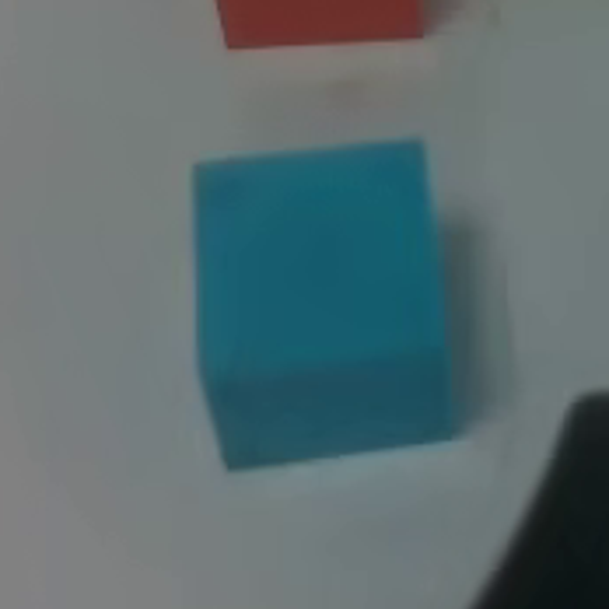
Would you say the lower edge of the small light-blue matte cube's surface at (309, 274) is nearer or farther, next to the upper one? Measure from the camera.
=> Nearer
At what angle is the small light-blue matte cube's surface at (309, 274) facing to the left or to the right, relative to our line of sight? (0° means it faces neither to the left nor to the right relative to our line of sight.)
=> 6° left
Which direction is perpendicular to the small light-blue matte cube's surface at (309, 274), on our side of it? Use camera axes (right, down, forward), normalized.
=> [-0.09, -0.45, -0.89]
